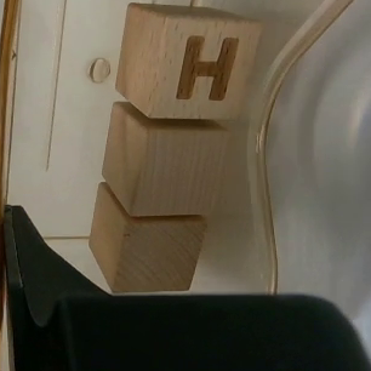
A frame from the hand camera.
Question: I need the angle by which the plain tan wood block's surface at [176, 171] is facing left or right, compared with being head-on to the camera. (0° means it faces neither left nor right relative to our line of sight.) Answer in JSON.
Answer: {"direction": "right", "degrees": 24}

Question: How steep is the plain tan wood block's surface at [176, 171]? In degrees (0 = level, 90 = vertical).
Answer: 64 degrees.

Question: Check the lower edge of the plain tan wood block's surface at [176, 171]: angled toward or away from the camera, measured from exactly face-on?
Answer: Away.

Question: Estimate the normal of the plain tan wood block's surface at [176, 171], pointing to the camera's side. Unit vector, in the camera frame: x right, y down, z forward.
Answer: [0.38, 0.43, -0.82]

